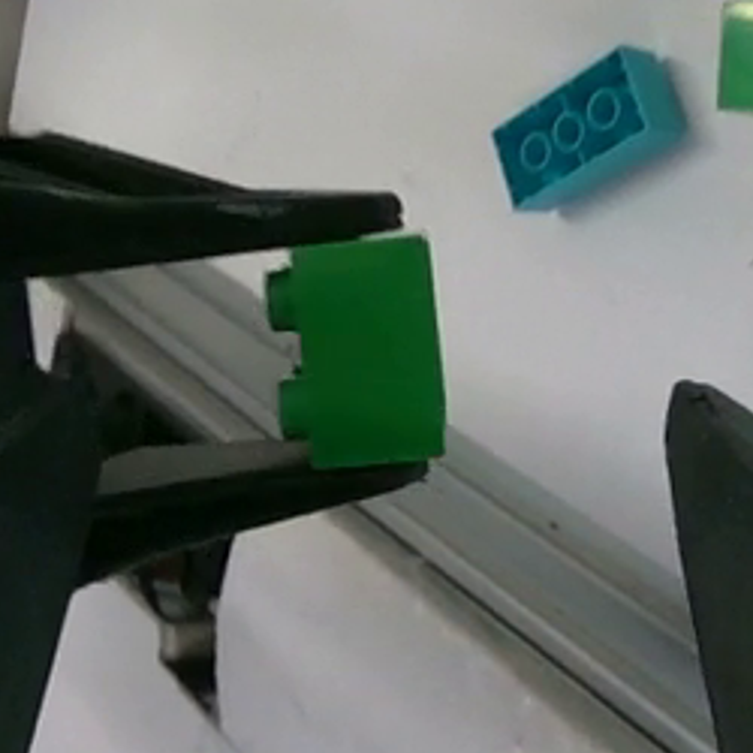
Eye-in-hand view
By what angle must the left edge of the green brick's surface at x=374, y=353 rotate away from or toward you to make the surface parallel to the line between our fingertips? Turn it toward me by 7°
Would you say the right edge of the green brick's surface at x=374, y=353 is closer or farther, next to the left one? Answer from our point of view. Closer
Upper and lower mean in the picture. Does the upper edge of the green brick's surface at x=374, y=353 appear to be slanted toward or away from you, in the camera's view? Toward
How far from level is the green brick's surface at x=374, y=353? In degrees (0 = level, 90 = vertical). 41°
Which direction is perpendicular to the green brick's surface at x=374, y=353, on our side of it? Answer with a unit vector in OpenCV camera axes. x=-0.16, y=0.21, z=-0.96
